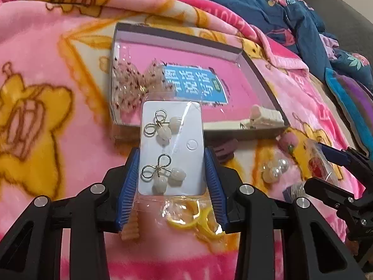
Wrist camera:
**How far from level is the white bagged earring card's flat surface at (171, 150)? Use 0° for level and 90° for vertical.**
23 deg.

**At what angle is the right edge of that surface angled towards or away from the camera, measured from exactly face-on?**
Away from the camera by 1 deg.

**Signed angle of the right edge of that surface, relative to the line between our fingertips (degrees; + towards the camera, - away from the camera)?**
0

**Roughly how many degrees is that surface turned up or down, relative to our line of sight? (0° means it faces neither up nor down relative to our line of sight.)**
Up by 14 deg.

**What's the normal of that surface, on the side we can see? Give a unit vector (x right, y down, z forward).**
x=0.09, y=-0.30, z=-0.95

